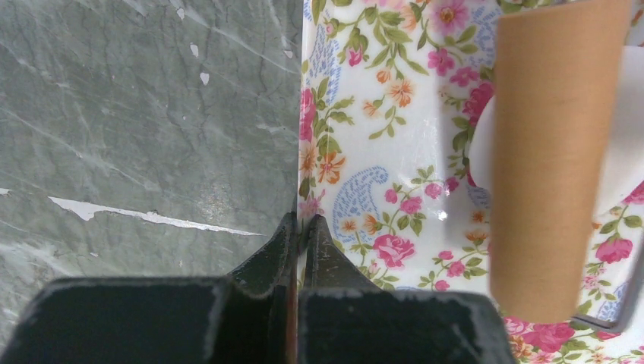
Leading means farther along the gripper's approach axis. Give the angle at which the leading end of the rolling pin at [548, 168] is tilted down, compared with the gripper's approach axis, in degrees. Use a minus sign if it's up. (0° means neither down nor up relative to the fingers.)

-62

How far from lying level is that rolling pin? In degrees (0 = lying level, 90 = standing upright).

1°.

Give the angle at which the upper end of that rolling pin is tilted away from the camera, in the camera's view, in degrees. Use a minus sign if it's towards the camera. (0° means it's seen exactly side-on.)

-26

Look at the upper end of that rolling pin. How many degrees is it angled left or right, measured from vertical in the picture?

6° right.

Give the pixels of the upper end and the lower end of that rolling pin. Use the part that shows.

[565, 3] and [531, 321]

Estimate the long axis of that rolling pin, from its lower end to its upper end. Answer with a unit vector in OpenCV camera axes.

x=-0.17, y=-0.91, z=-0.38

